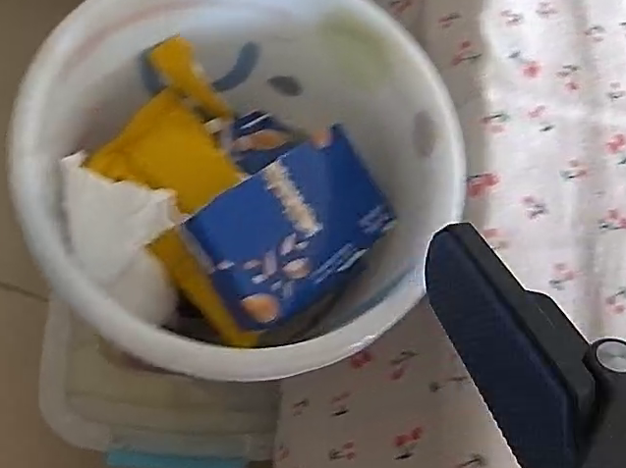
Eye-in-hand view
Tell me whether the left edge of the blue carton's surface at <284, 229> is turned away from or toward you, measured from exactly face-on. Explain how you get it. Normal (right, down, forward): x=0.47, y=-0.17, z=-0.87
Result: toward
